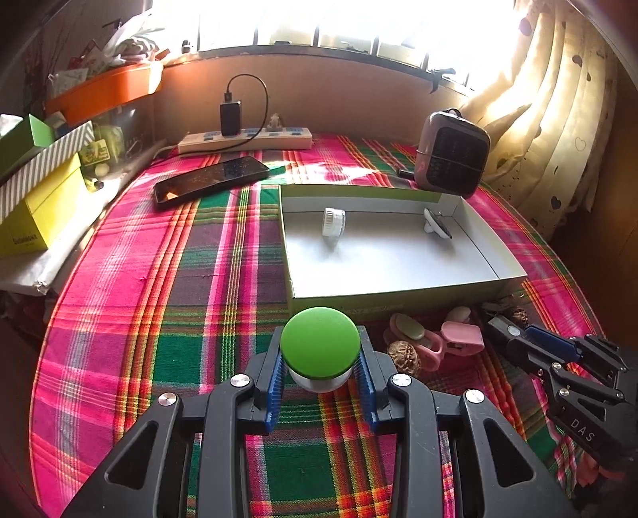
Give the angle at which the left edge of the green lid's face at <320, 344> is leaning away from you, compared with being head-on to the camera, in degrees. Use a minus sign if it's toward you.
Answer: -2
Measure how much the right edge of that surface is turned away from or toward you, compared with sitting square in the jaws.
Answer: 0°
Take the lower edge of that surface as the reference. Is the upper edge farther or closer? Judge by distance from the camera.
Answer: farther
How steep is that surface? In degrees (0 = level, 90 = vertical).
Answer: 7°
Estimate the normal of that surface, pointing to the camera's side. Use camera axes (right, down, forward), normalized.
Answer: x=0.02, y=-0.65, z=-0.76
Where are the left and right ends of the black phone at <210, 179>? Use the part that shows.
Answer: <154, 200> and <267, 163>
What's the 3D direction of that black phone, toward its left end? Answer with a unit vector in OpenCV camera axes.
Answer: x=-0.77, y=0.39, z=-0.51
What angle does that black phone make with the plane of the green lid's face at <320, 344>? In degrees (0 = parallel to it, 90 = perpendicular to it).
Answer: 6°
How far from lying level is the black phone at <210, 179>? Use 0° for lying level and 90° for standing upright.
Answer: 0°
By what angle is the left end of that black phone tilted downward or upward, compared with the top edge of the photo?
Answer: down by 18°
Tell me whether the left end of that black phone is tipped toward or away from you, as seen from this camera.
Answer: toward
